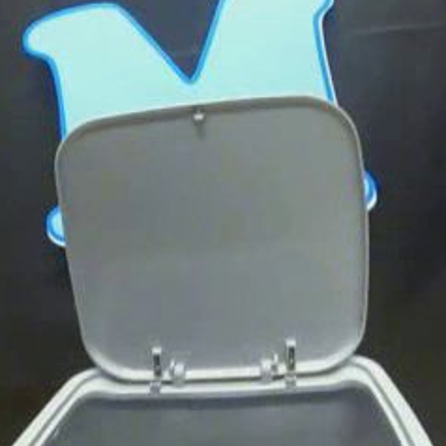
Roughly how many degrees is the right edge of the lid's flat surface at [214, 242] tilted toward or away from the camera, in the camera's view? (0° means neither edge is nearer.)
Away from the camera by 3 degrees
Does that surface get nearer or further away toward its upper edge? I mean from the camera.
Nearer
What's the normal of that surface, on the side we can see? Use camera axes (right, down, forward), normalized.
(0.06, 0.23, -0.97)
